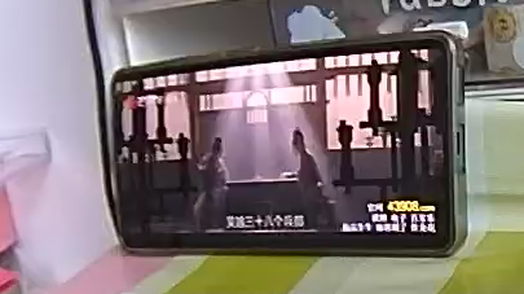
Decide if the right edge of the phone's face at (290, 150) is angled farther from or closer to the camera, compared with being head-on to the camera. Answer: closer
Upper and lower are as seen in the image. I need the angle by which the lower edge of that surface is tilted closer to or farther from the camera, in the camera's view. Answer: 5° farther
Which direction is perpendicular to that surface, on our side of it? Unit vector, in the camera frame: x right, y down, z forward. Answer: [-0.59, 0.06, -0.81]
